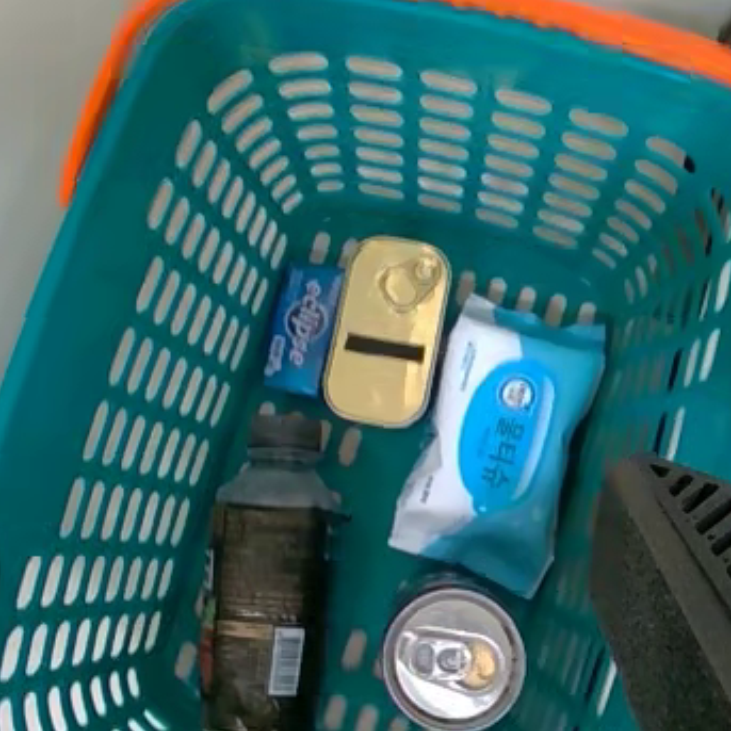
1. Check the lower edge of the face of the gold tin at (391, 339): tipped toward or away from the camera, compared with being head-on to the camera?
toward
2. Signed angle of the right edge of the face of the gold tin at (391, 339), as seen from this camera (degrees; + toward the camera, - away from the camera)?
2
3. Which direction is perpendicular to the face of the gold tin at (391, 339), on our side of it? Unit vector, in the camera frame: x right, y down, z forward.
[-0.06, -0.18, -0.98]
